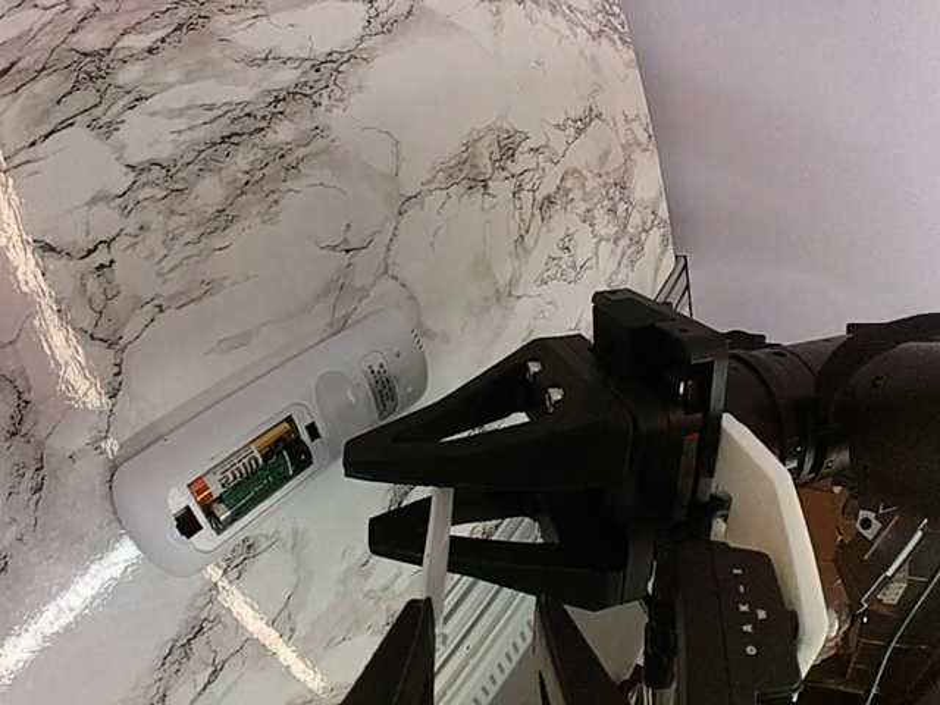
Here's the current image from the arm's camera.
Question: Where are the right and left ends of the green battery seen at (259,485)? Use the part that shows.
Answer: (308,447) and (210,523)

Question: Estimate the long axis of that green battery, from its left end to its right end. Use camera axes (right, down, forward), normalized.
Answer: [0.58, -0.46, 0.68]

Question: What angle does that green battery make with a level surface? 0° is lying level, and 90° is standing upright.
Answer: 0°

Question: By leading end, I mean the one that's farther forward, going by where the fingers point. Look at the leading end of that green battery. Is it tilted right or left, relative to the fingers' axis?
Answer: right

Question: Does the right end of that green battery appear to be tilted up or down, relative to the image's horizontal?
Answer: up

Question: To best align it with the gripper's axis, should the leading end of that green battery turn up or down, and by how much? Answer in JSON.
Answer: {"turn": "down", "degrees": 10}

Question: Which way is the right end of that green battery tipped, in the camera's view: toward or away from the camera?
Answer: away

